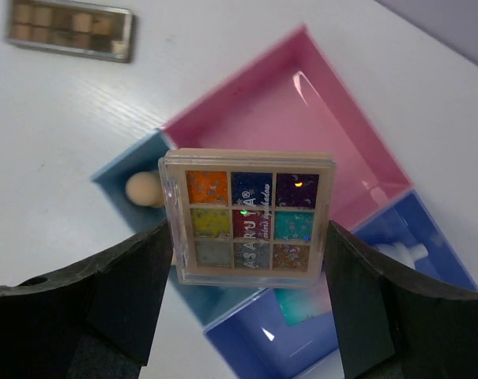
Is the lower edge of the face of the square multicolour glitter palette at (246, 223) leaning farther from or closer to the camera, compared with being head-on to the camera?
farther

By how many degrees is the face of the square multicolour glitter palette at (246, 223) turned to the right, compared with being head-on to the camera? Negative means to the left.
-4

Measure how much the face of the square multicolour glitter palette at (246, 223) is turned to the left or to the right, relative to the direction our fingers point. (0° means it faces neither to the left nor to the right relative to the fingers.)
1 degree left

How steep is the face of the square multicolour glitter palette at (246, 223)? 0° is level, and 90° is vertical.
25 degrees

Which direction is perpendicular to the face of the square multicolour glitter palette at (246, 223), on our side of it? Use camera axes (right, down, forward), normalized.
x=-0.08, y=0.48, z=-0.87

